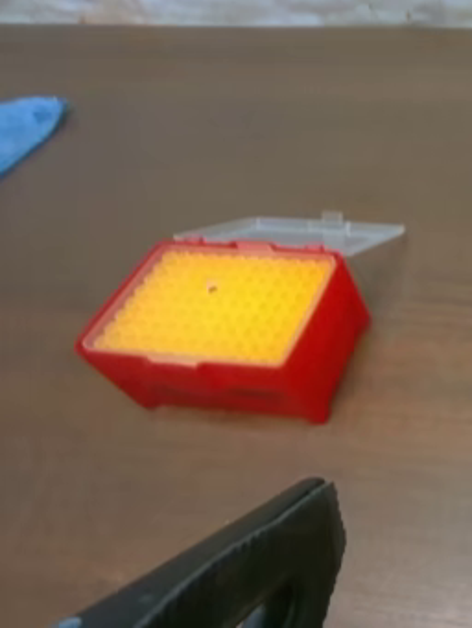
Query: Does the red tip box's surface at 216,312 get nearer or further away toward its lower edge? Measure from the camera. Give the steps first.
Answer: Normal (right, down, forward): (-0.40, -0.64, -0.66)
Result: nearer
